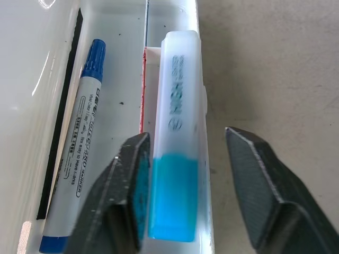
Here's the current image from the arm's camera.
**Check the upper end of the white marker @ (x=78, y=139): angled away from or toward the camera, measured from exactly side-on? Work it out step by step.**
Ends: upper (x=100, y=39); lower (x=53, y=253)
Axis, lower to upper (right, down, forward): [0.08, -0.95, 0.30]
Result: away

